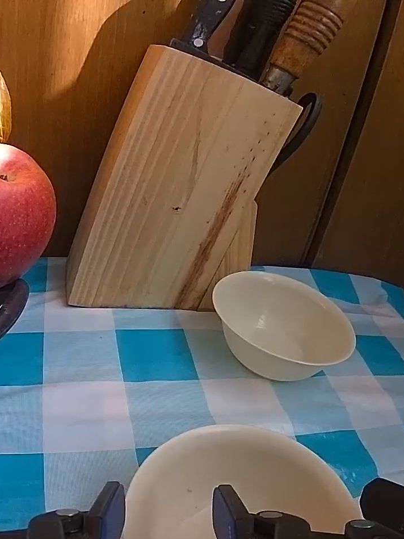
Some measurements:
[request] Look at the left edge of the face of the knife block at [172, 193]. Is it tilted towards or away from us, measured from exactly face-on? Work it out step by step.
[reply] Normal (right, down, forward): [0.24, 0.52, -0.82]
Result: Towards us.
